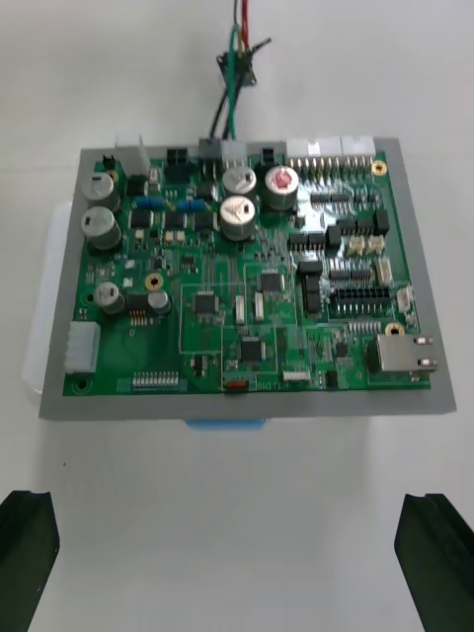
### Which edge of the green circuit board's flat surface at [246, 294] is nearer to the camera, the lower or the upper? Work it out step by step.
Normal (right, down, forward): (-0.03, -0.34, -0.94)
Result: the lower edge

